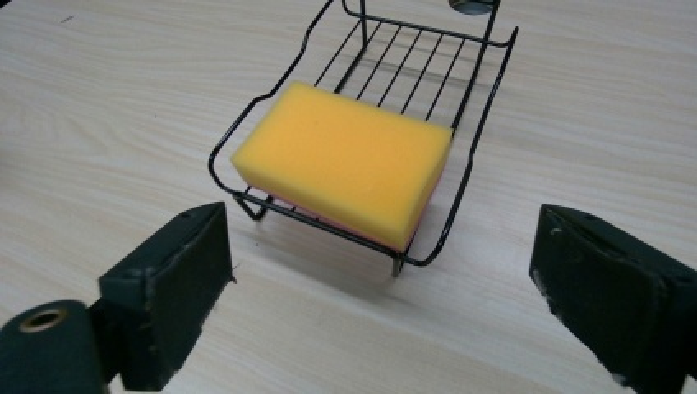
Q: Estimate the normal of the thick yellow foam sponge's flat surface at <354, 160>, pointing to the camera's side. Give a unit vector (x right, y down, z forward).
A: [-0.09, -0.46, -0.88]
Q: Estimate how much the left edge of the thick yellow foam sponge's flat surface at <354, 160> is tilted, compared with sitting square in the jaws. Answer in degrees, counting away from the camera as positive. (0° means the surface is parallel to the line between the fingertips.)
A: 6
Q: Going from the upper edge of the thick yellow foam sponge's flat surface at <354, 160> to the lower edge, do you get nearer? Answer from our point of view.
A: yes
